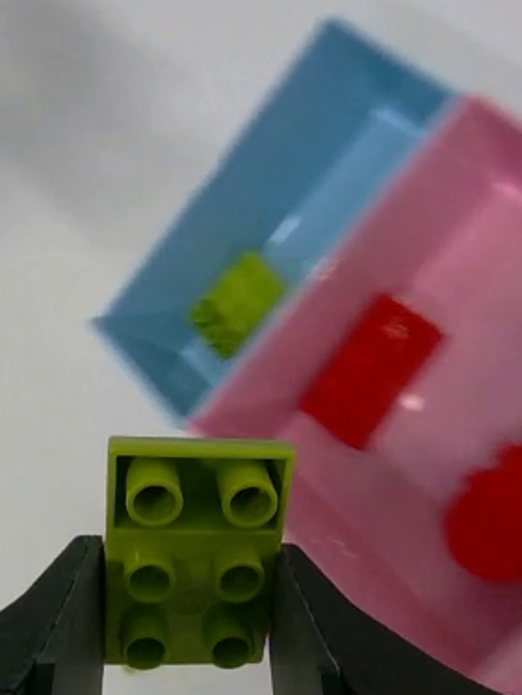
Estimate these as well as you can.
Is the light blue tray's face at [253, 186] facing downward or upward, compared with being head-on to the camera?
Downward
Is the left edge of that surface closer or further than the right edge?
Closer
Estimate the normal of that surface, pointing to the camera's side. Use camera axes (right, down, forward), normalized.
[0.62, 0.60, -0.51]
